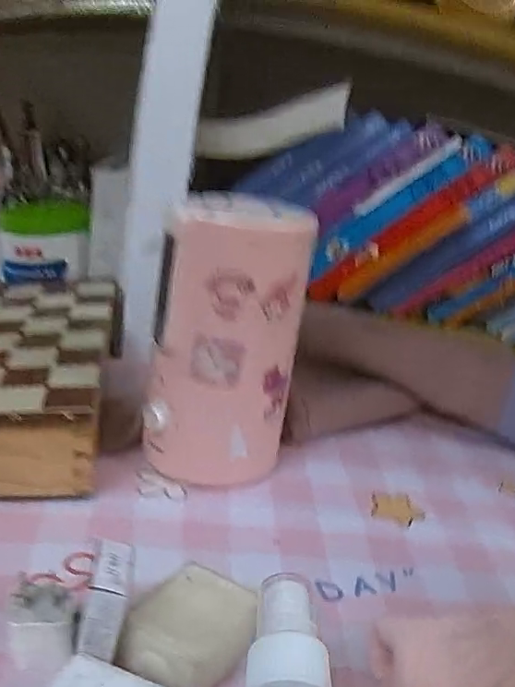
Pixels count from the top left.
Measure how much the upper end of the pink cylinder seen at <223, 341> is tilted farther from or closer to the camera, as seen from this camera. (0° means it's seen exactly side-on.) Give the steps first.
Ends: upper <244, 196>; lower <205, 487>
Axis, lower to upper (right, down, forward): (0.14, -0.93, -0.34)
Result: closer by 21 degrees
